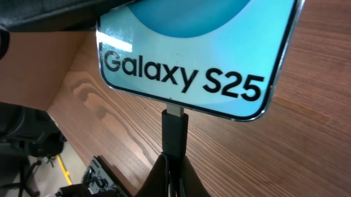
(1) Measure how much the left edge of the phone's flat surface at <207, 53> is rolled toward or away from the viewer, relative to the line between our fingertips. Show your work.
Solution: Normal (right, down, forward): x=-0.39, y=0.28, z=-0.88
Line between the fingertips: x=1.00, y=0.01, z=0.00
Result: Away from the viewer by 23 degrees
